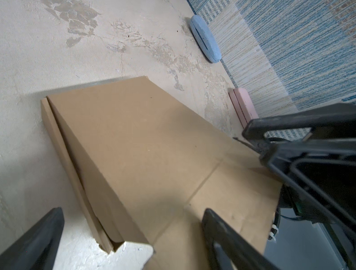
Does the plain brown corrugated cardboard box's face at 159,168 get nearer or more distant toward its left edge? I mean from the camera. nearer
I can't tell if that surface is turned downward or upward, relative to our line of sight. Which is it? upward
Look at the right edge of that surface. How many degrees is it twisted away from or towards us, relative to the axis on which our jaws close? 11° away from us
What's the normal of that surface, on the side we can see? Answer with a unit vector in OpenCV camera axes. x=0.39, y=-0.70, z=-0.60
